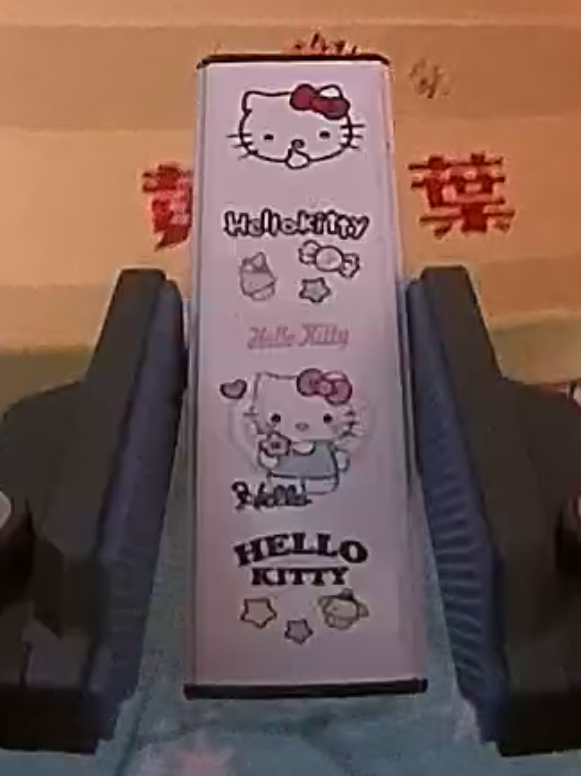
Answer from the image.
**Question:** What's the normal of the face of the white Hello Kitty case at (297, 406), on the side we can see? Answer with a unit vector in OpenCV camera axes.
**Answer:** (0.05, -0.27, -0.96)

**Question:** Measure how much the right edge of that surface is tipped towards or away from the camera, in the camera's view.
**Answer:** 3 degrees away

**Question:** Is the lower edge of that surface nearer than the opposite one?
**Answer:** yep

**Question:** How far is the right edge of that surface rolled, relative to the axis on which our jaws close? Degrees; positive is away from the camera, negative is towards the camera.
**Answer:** 3

